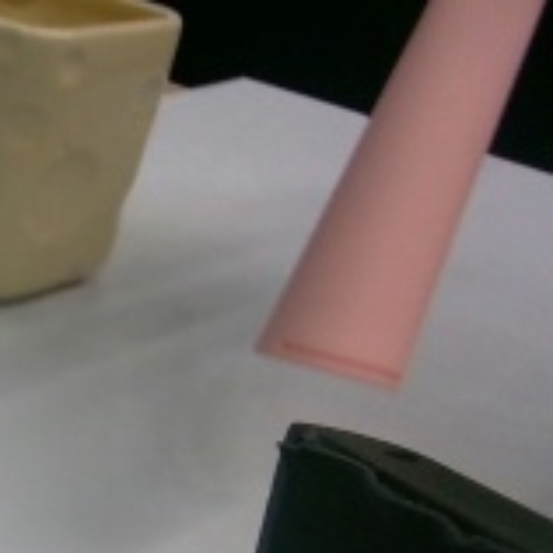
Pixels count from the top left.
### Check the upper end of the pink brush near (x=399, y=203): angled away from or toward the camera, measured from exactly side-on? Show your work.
Ends: upper (x=496, y=1); lower (x=323, y=367)
Axis, lower to upper (right, down, forward): [0.30, -0.75, 0.59]
Result: away

